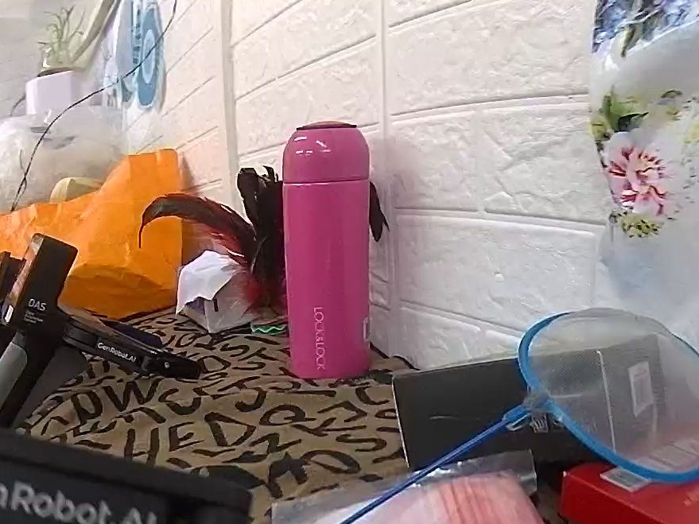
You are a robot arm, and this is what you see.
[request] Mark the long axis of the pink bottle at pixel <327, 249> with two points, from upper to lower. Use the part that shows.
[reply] <323, 122> and <336, 378>
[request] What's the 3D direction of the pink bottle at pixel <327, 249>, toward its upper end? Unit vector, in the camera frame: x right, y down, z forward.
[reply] (-0.06, -0.99, -0.15)
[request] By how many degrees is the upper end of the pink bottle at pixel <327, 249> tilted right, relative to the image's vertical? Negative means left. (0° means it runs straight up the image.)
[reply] -3
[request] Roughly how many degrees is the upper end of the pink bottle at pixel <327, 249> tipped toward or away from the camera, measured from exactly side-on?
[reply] Toward the camera by 8°
